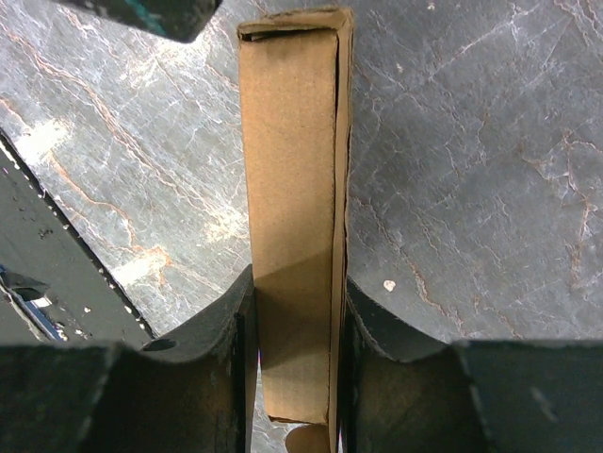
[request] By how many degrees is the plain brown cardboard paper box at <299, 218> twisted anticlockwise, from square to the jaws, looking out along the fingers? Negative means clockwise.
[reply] -1
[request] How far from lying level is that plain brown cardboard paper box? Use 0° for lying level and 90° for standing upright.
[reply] 0 deg
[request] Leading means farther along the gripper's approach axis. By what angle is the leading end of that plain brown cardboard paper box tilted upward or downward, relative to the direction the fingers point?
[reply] up by 62 deg
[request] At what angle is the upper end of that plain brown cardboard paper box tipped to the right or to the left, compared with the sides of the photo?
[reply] 0 deg
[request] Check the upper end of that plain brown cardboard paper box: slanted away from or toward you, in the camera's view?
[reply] toward
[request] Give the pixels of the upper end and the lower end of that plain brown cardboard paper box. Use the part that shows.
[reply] <300, 8> and <298, 423>
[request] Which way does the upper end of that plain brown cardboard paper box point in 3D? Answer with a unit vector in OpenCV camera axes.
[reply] (0.01, -0.92, -0.38)
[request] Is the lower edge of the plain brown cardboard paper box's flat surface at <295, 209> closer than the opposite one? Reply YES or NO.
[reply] NO
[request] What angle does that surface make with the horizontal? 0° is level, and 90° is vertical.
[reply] 6 deg
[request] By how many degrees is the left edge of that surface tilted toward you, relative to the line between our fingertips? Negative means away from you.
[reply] -13
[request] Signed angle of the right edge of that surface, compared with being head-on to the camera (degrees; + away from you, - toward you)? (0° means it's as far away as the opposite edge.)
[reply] -13
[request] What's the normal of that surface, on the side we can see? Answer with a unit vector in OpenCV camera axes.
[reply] (-0.20, 0.37, -0.90)
